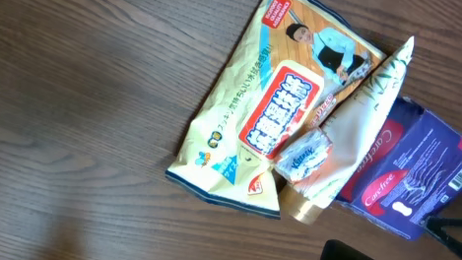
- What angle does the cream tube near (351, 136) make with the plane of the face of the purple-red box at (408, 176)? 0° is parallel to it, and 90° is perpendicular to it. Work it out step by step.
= Ends: upper (411, 37); lower (299, 221)
Axis, lower to upper (right, down, forward): (0.47, -0.88, 0.02)
Other normal: (0.29, 0.19, -0.94)
Result: 3°
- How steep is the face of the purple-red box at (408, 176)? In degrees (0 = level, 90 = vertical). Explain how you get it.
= Normal (right, down, forward): (0.29, 0.19, -0.94)
Up: (0.34, 0.29, -0.90)
Result: 6°
